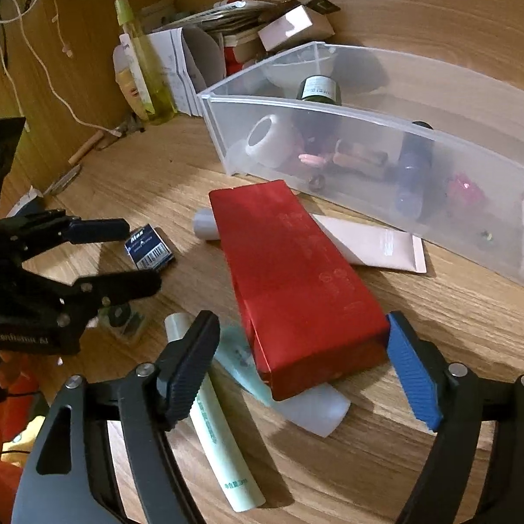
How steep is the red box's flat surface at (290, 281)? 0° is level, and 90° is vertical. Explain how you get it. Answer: Normal (right, down, forward): (-0.07, -0.71, -0.71)
Up: (-0.23, -0.55, -0.80)
Result: 14°.
